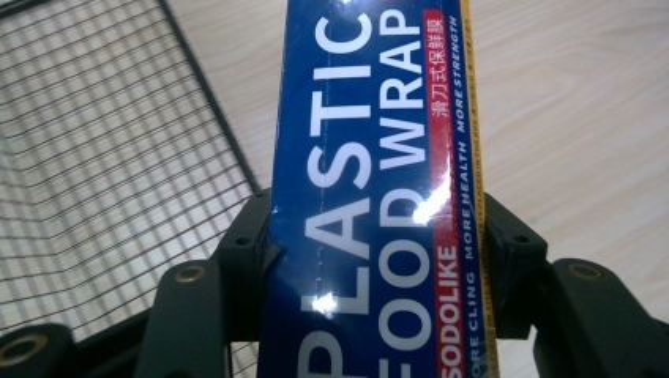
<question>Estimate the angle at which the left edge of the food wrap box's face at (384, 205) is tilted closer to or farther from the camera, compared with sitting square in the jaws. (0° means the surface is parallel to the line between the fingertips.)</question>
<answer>farther by 5°</answer>
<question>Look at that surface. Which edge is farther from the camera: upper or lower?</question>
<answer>upper</answer>
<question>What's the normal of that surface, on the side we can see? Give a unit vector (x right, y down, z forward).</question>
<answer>[-0.09, -0.25, -0.97]</answer>
